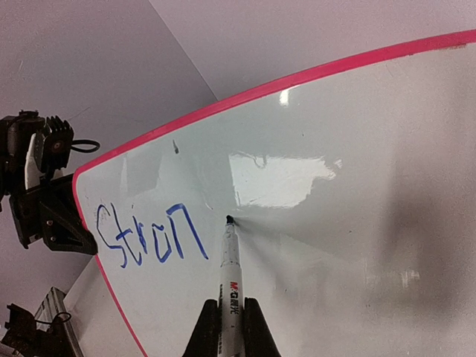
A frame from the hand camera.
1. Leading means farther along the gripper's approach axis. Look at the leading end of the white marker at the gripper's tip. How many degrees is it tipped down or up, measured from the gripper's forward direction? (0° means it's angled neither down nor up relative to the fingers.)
4° down.
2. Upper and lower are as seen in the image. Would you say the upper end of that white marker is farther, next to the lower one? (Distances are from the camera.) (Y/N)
Y
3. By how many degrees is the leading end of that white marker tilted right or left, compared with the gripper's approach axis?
1° left.
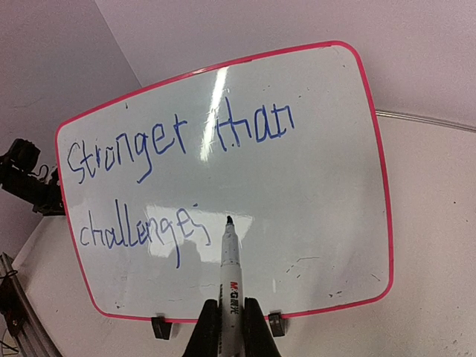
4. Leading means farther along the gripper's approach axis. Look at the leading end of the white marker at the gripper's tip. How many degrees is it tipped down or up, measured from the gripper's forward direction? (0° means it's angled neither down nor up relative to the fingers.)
4° up.
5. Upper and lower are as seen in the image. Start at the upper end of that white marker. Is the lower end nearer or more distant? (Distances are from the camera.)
Nearer.
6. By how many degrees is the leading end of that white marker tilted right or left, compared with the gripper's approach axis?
1° left.
